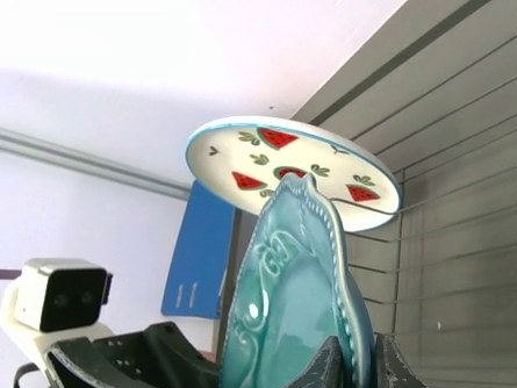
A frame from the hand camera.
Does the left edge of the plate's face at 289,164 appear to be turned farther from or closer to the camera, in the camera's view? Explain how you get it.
Normal (right, down, forward): [-0.25, 0.88, -0.41]
Result: Farther from the camera.
